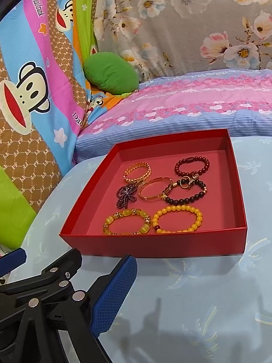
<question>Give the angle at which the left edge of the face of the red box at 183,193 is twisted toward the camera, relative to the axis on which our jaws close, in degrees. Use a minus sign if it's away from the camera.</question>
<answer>-5</answer>
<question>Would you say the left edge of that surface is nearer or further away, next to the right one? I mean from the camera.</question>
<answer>further away</answer>
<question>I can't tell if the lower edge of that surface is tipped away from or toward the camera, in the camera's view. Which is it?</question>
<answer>toward the camera</answer>
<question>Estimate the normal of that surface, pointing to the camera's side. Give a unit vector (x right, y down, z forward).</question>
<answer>[-0.34, -0.77, -0.54]</answer>
